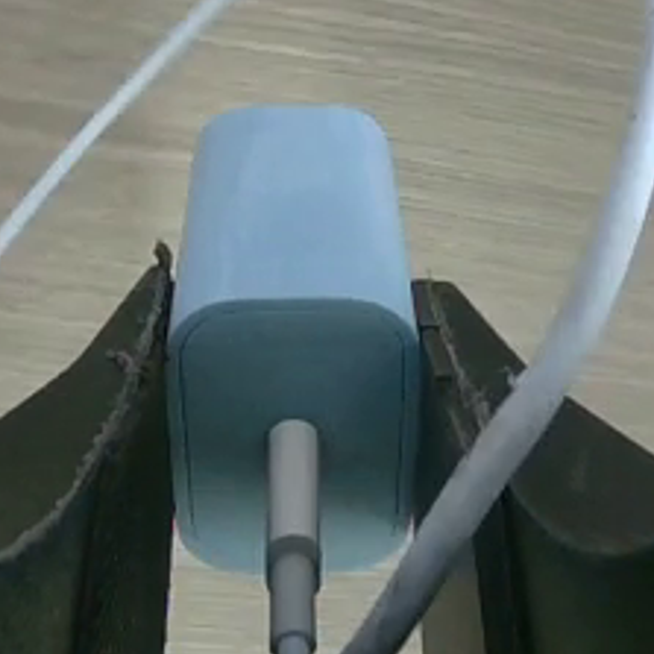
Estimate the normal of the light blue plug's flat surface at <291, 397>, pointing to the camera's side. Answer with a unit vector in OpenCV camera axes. [0.04, 0.52, -0.86]
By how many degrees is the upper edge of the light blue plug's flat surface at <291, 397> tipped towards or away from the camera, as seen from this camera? towards by 34°
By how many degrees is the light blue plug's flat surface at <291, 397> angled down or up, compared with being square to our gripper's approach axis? up by 27°
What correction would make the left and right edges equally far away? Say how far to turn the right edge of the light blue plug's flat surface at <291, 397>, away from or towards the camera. turn it towards the camera by 1°
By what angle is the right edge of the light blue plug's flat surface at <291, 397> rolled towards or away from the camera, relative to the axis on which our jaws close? away by 2°
